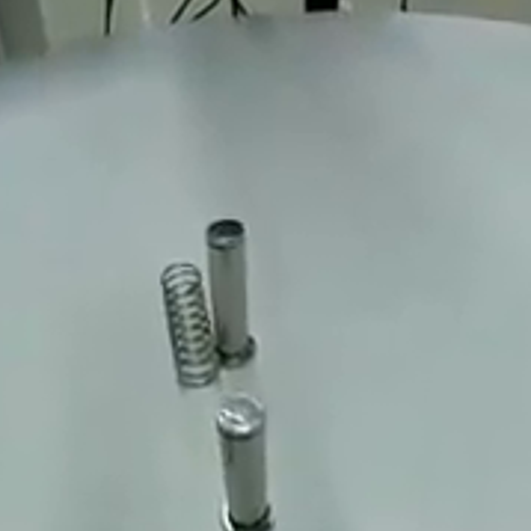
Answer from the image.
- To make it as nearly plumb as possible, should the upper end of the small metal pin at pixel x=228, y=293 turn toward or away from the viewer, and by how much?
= 0°.
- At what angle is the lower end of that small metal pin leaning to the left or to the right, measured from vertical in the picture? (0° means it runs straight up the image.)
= To the right by 5°.
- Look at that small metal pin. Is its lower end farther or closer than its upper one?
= Farther.
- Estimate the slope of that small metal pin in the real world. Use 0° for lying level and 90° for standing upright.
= 89°.
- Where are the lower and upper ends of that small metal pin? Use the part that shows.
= x=235, y=366 and x=222, y=220
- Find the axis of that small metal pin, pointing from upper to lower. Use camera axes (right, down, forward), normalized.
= x=0.02, y=0.74, z=0.67
